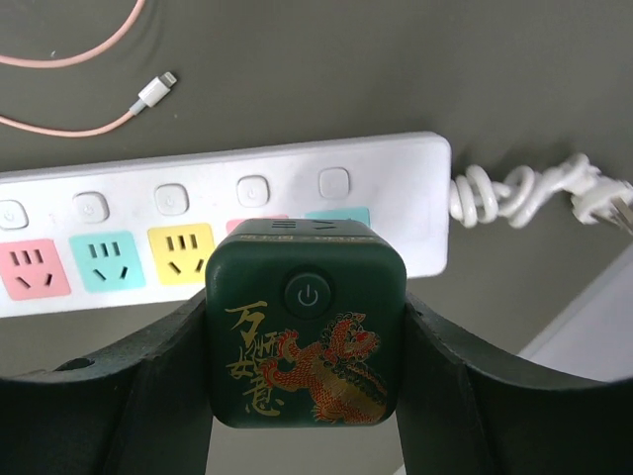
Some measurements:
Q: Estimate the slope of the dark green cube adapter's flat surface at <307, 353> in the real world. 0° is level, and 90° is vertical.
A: 16°
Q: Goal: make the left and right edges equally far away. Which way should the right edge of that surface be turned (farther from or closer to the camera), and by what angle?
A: turn it 1° closer to the camera
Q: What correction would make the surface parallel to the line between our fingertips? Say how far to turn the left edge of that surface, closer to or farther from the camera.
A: turn it 2° farther from the camera
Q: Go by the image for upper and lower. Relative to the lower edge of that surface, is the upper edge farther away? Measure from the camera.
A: no
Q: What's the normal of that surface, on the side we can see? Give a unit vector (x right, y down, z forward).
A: [0.05, 0.09, -1.00]
